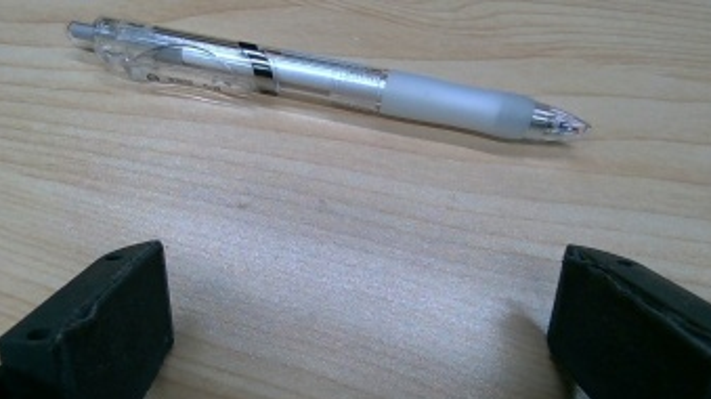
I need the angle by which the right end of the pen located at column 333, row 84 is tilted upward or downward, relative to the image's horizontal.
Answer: 10 deg down
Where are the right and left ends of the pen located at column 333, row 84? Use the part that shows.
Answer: column 587, row 128 and column 68, row 39
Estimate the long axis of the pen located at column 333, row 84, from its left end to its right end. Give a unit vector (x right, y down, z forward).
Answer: x=0.98, y=0.20, z=-0.07
